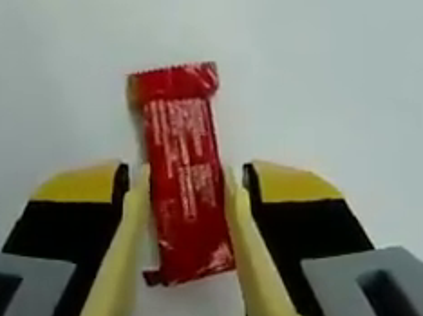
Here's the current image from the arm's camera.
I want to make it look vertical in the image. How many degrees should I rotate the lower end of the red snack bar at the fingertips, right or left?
Turn it left by 8 degrees.

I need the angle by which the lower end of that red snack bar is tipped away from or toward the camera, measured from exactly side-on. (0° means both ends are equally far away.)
Toward by 7 degrees.

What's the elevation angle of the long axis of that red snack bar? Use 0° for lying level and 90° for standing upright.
3 degrees.

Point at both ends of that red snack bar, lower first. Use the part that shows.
[201, 280] and [173, 67]

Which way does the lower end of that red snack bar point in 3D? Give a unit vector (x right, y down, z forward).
[0.15, 0.98, -0.15]

